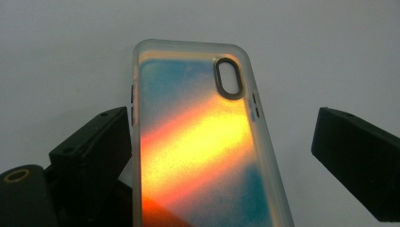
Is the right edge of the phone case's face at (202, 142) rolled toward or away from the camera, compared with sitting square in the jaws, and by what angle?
away by 11 deg
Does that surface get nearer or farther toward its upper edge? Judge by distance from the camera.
farther
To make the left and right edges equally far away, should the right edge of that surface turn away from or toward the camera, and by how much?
turn it toward the camera by 12 deg
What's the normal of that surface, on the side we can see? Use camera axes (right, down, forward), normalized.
(0.20, -0.38, -0.90)
